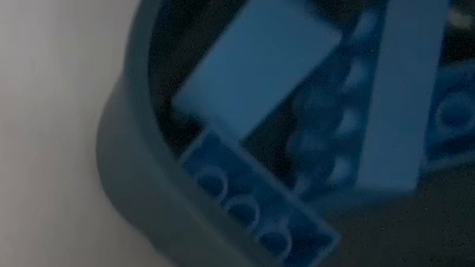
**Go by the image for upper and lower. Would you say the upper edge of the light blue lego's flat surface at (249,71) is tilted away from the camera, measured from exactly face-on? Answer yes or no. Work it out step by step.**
Normal (right, down, forward): x=0.05, y=0.30, z=-0.95
Result: No.

